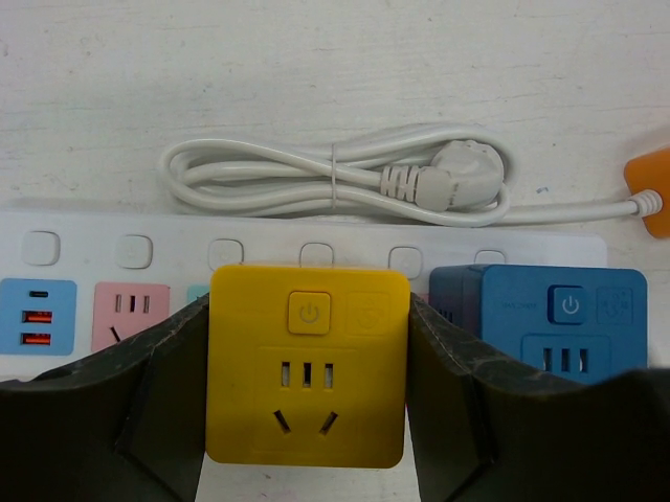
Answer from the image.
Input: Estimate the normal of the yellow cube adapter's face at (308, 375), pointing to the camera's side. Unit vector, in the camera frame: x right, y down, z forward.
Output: x=0.05, y=-0.01, z=-1.00
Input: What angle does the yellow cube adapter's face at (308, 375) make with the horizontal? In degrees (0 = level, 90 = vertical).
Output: 3°
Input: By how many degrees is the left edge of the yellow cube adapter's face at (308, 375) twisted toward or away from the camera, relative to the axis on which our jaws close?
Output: toward by 2°
